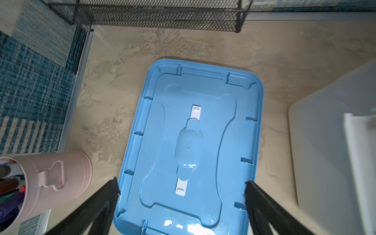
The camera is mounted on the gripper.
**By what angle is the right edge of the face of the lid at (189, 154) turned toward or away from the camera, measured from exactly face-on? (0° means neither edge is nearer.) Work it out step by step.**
Normal (right, down, forward): (-0.06, -0.17, -0.98)
Result: toward by 3°

